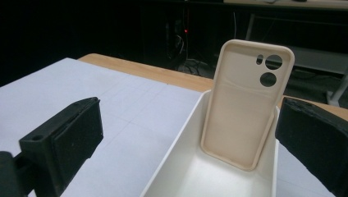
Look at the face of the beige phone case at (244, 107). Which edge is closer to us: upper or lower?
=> Upper.
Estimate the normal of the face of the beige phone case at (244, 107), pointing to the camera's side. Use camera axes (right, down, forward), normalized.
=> x=-0.47, y=0.25, z=-0.85
